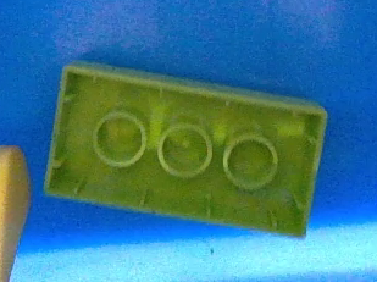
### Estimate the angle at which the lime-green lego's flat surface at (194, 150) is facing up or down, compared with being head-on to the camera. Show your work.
Normal (right, down, forward): x=-0.03, y=0.28, z=-0.96
Result: 17° down

